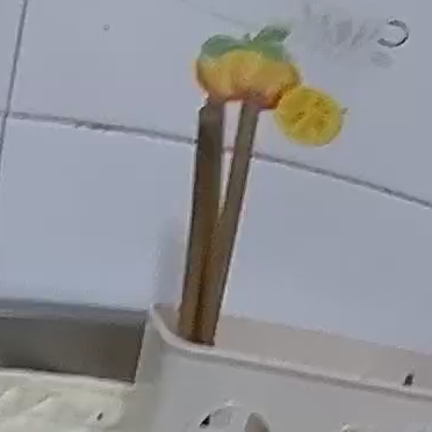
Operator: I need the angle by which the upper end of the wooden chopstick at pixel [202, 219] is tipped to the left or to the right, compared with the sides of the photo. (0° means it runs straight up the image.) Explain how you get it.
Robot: Ends: upper [216, 100]; lower [186, 339]
Result: 7 degrees to the right
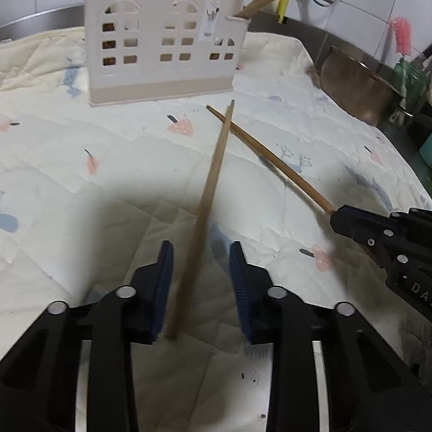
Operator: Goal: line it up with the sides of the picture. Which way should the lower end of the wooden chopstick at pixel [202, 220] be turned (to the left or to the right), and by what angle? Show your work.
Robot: Ends: lower [171, 339]; upper [232, 99]
Result: turn it 14 degrees to the right
